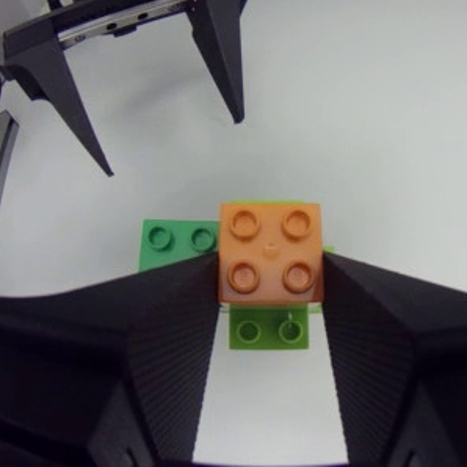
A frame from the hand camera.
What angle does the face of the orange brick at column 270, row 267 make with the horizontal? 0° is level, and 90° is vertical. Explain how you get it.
Normal (right, down, forward): x=-0.10, y=-0.22, z=-0.97
Up: x=-0.26, y=-0.45, z=-0.85
Result: 18°.
